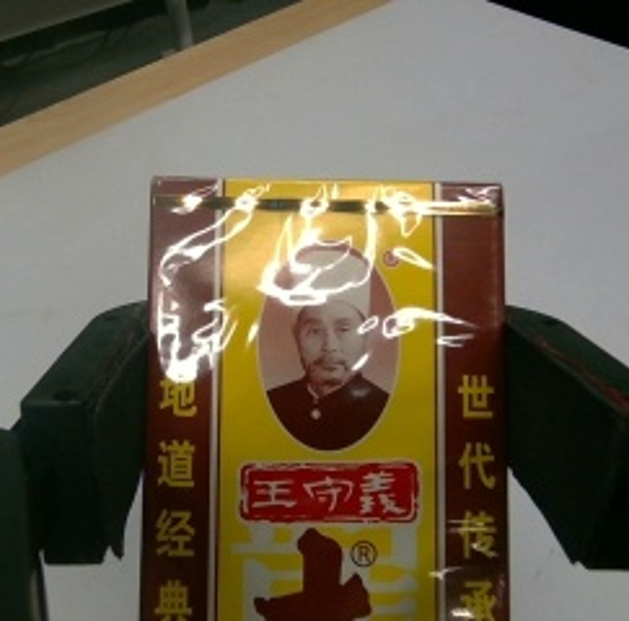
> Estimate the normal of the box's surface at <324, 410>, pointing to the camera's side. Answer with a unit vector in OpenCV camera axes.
[0.09, -0.17, -0.98]
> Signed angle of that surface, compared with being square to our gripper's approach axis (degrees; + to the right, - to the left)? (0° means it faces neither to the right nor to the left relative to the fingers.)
0
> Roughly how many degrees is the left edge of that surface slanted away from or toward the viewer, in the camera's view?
6° toward the viewer
